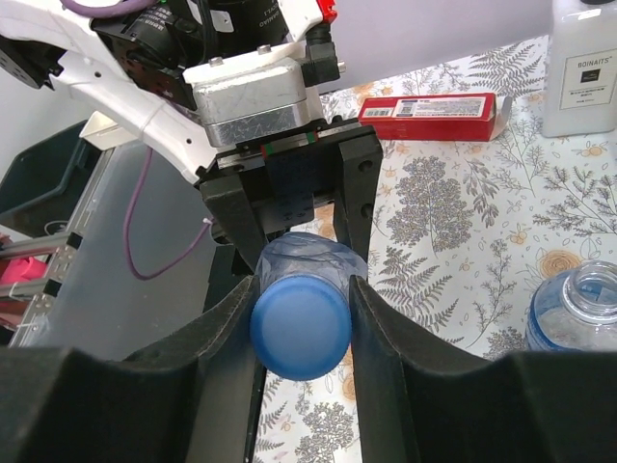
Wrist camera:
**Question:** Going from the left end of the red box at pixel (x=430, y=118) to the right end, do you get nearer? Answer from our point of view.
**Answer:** yes

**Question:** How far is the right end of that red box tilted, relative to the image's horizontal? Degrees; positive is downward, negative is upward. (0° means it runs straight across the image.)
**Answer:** -3

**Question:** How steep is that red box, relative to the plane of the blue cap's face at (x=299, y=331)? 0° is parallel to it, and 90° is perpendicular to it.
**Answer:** 30 deg

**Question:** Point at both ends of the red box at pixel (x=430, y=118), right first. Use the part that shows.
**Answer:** (x=509, y=115) and (x=359, y=121)

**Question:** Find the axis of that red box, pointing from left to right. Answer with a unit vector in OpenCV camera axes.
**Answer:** [0.84, 0.11, -0.53]

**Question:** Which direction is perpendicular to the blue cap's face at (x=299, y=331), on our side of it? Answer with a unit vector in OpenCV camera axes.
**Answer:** [-0.02, -0.06, -1.00]

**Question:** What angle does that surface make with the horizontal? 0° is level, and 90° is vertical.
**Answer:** 36 deg

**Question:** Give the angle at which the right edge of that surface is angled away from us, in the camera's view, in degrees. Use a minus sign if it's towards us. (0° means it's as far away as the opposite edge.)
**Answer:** -2

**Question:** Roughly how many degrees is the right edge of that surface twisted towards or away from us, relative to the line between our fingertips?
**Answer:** 1 deg towards us

